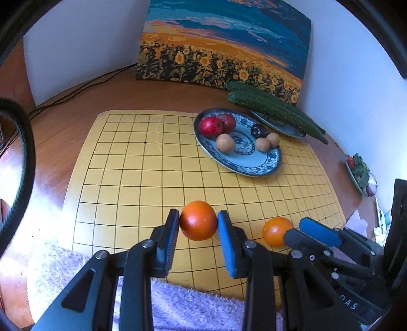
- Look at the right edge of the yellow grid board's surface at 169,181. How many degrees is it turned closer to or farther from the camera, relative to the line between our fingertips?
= 12 deg farther
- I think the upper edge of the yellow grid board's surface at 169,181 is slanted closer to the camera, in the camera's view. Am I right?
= No
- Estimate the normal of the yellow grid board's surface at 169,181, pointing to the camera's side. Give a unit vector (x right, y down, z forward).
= (0.25, -0.60, -0.76)
